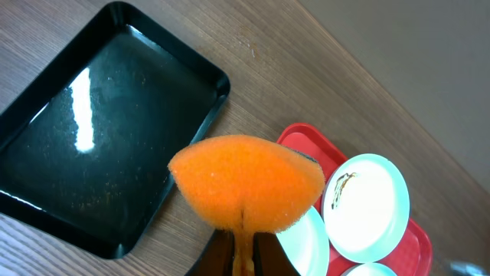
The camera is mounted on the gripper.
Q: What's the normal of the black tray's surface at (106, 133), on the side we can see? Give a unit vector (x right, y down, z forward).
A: (0.37, -0.15, -0.92)
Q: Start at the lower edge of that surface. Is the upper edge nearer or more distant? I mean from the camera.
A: more distant
